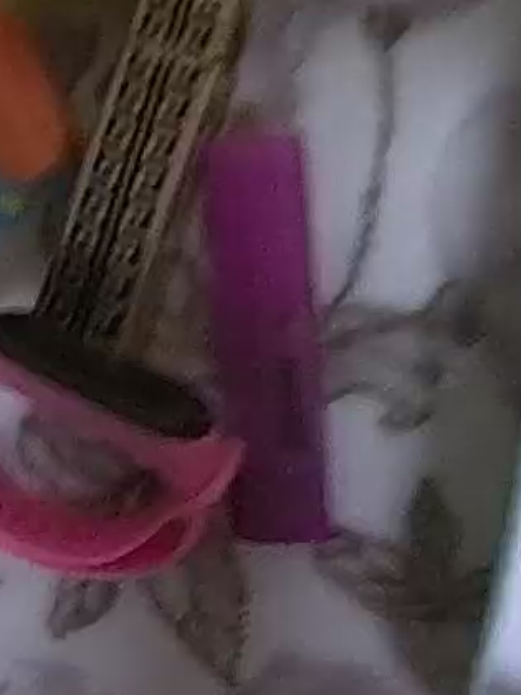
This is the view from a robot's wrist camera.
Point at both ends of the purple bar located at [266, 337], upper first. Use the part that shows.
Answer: [249, 125] and [284, 546]
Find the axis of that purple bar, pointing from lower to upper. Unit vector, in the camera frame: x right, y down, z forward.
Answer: x=-0.08, y=-1.00, z=-0.03
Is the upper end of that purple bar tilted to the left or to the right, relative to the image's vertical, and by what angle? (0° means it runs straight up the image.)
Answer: 5 degrees left
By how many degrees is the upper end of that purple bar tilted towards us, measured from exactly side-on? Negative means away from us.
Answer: 1
